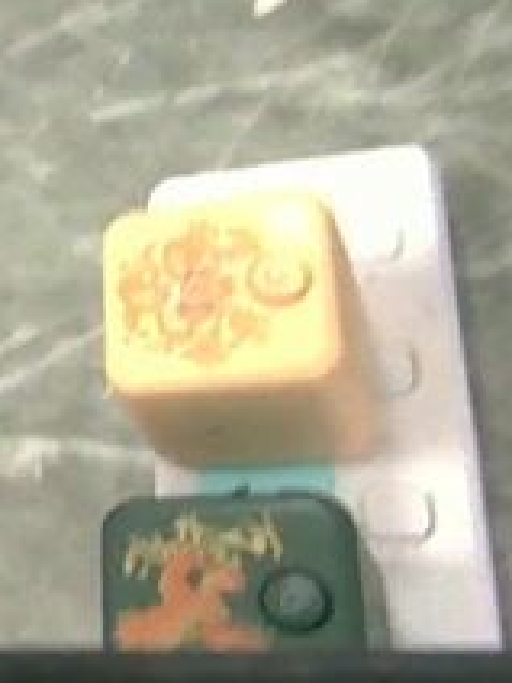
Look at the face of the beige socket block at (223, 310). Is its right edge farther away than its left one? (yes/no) no
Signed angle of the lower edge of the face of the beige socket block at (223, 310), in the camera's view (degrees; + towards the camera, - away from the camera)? 25
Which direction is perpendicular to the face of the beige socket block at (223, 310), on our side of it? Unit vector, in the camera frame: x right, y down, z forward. [-0.17, -0.39, -0.90]
